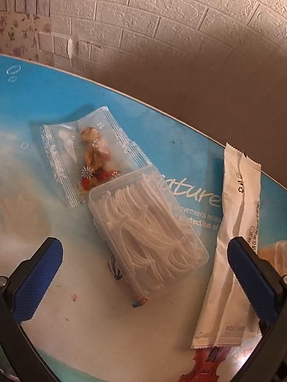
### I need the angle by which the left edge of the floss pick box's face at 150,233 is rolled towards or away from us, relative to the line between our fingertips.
3 deg towards us

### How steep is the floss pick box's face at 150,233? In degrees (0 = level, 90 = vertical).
12 deg

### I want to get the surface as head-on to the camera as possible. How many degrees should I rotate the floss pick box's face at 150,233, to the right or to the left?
Turn it 6 deg to the left

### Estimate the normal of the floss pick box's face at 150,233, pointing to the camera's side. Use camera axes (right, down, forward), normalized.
(0.07, -0.24, -0.97)

